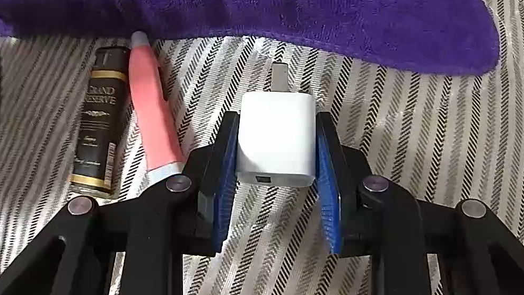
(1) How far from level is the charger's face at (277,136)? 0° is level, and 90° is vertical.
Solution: 9°
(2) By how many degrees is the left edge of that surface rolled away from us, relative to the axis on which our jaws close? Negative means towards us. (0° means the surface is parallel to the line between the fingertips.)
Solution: -1
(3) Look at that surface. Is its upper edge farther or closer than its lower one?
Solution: Farther
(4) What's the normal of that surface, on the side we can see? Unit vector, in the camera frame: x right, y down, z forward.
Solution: x=-0.03, y=-0.24, z=-0.97
